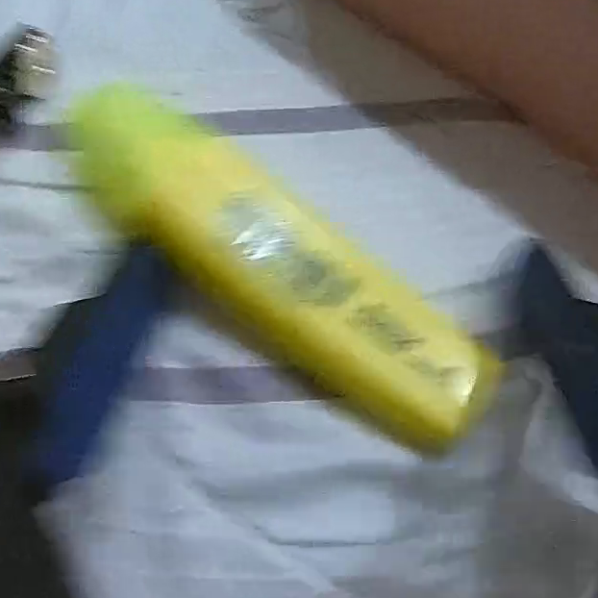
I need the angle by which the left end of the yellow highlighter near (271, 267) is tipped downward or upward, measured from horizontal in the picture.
Up by 39°
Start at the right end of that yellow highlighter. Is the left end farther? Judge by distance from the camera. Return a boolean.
True
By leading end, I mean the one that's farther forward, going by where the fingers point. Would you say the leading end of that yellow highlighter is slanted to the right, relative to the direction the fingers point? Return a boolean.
False
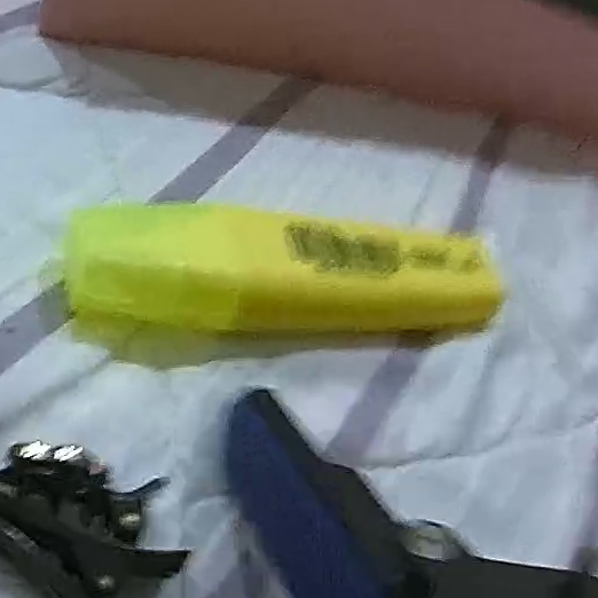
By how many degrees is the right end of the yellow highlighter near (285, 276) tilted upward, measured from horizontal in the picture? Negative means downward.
-5
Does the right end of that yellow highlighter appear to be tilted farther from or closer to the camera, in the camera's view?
Farther
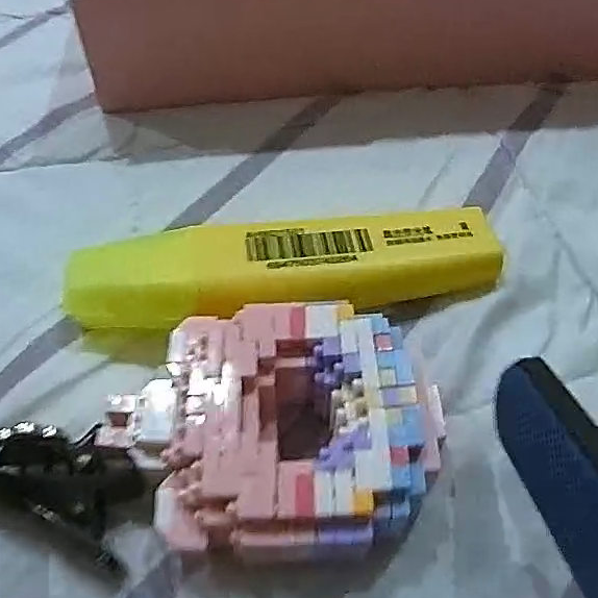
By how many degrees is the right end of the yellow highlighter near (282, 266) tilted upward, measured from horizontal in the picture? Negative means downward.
6
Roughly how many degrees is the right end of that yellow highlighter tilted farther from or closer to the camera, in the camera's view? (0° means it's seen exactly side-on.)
Farther by 6°
